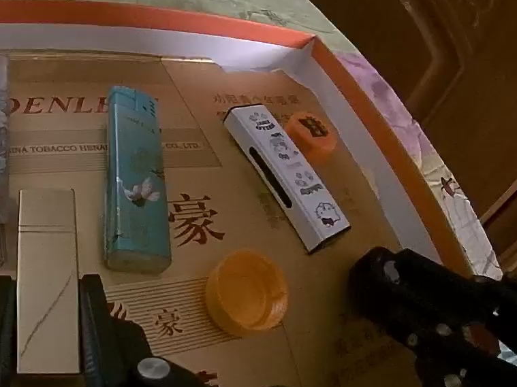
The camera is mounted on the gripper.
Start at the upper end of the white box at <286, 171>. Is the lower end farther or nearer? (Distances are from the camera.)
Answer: nearer
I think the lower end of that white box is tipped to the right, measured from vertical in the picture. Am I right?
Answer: yes
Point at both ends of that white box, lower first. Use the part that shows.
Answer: <328, 243> and <238, 102>
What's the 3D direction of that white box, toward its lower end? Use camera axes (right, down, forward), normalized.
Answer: x=0.50, y=0.81, z=-0.30
